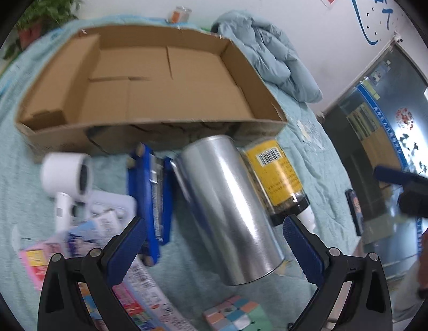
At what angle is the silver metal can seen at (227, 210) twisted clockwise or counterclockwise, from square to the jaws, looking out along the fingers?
Counterclockwise by 24°.

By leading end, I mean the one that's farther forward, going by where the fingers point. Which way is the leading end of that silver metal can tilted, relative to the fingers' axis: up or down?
Up.

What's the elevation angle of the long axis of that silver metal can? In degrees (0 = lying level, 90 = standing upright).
1°.

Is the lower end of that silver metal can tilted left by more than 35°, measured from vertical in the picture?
Nope.

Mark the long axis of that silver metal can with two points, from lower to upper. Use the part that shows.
(254, 280) and (200, 139)

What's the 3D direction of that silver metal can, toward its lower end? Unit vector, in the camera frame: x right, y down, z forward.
[0.35, 0.90, -0.27]

